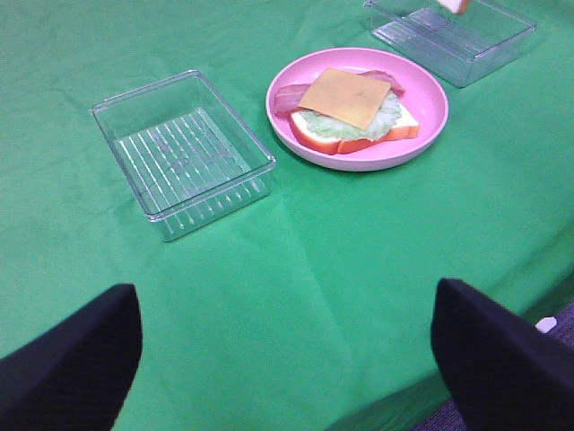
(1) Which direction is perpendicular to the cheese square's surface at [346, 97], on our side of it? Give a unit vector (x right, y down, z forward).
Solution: (-0.02, -0.58, -0.82)
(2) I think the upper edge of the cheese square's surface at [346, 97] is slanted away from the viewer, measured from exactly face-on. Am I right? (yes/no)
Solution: Yes.
